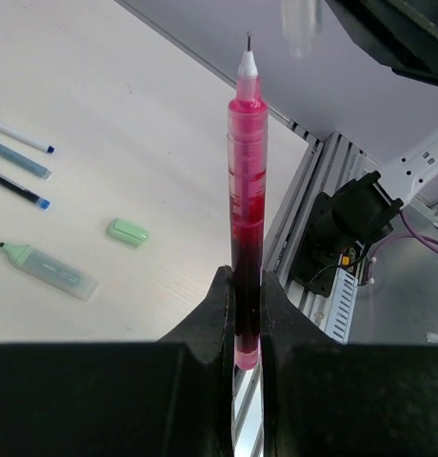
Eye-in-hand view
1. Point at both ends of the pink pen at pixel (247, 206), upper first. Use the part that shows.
(246, 33) and (248, 368)
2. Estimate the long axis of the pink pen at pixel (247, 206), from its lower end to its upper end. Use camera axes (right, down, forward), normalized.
[-0.05, -0.79, -0.61]
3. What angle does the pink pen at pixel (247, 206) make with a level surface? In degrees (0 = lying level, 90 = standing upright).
58°
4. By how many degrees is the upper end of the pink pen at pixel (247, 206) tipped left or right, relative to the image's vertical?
0°
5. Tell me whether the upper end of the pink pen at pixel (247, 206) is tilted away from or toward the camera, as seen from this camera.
toward the camera
